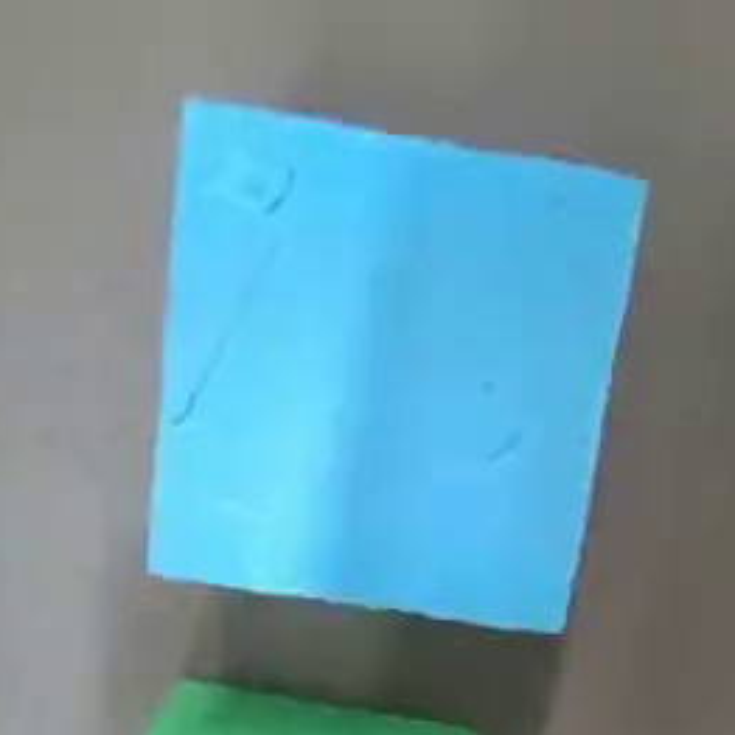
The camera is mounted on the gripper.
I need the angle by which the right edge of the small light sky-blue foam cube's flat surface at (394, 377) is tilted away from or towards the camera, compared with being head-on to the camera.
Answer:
3 degrees away
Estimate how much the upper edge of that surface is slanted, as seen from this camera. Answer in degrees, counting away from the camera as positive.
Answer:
1
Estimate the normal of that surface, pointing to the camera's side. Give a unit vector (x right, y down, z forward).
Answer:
[0.03, -0.02, -1.00]
